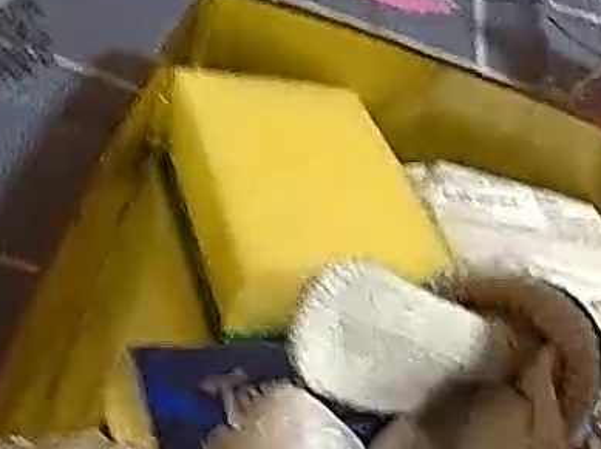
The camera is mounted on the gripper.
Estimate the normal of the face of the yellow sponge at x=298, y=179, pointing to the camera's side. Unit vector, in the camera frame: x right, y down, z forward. (0.33, -0.71, -0.62)
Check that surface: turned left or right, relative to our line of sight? Right
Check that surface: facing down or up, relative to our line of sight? Up
